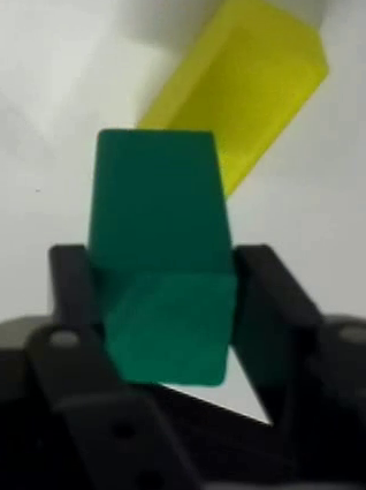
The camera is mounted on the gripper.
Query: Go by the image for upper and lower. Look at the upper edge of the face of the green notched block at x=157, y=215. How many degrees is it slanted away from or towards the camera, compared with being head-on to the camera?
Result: 56° away from the camera
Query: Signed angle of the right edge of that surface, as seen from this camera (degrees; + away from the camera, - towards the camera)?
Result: 5
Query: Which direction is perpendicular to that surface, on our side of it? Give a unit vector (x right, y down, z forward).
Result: [0.06, -0.80, -0.59]
